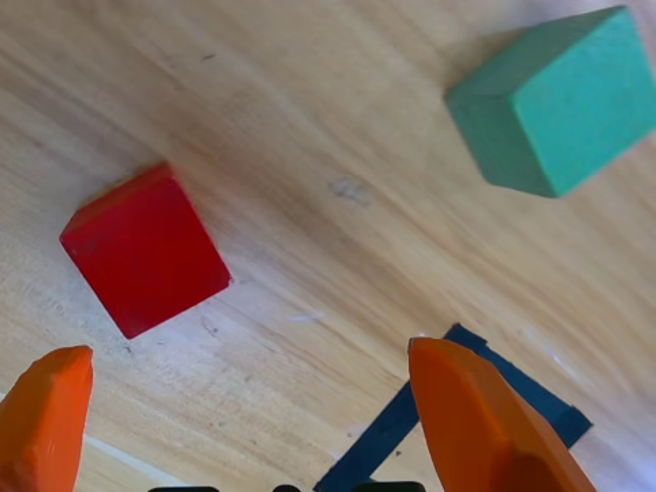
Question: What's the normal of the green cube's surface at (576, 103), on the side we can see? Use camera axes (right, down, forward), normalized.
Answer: [0.29, 0.23, -0.93]

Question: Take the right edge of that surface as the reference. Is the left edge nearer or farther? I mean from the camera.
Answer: nearer

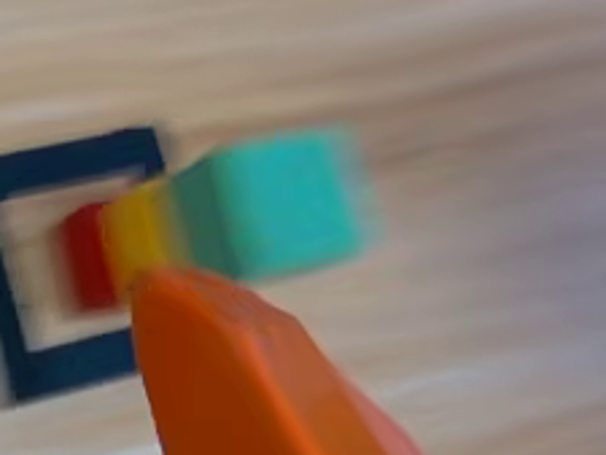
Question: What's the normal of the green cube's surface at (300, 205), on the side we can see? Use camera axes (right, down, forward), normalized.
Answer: [0.54, -0.19, -0.82]

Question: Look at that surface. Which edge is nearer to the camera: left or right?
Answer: the left edge

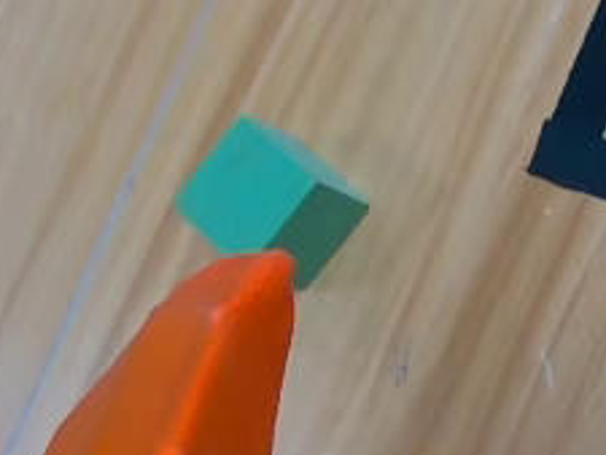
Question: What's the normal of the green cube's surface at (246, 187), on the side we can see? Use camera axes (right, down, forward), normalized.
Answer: [-0.50, -0.19, -0.85]

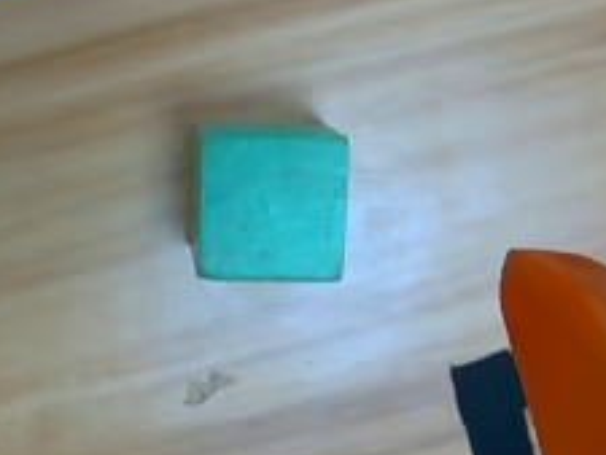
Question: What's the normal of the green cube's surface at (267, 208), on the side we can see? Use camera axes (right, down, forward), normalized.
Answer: [0.14, 0.20, -0.97]

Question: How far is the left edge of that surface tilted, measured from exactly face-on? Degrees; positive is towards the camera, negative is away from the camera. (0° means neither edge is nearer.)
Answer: 7

